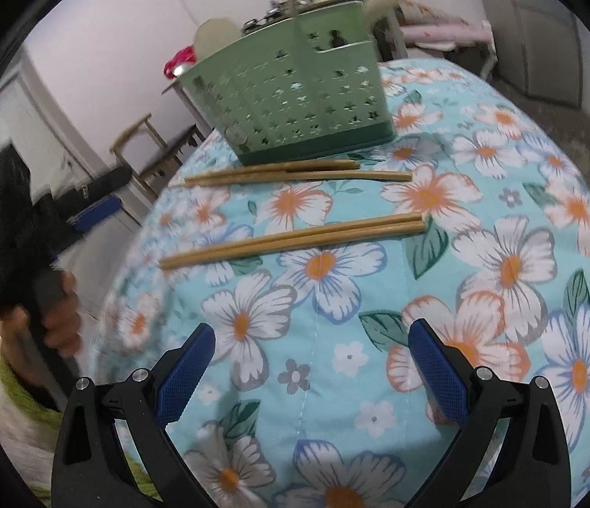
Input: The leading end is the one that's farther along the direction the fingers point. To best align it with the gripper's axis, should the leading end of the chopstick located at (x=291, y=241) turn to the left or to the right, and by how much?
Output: Turn it to the right by 72°
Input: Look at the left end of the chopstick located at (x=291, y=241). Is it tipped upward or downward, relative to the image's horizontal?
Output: Downward
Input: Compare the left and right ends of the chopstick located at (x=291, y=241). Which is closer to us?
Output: The right end
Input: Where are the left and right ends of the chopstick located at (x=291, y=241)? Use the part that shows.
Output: (x=159, y=264) and (x=424, y=221)
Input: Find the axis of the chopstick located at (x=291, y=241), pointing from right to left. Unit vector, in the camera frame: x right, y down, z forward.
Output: x=-0.91, y=0.13, z=0.39
